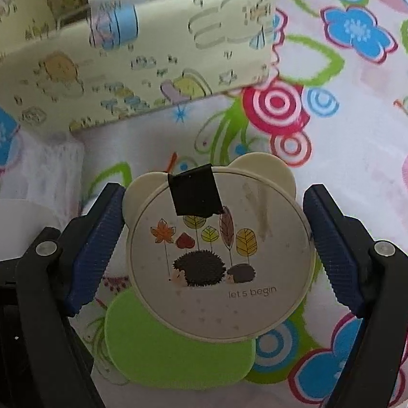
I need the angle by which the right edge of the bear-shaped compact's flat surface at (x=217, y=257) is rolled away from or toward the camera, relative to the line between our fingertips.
Toward by 4°.

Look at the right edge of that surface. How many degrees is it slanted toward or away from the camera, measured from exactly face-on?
Toward by 4°.

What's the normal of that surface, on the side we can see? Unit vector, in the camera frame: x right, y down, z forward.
x=-0.10, y=0.02, z=-0.99

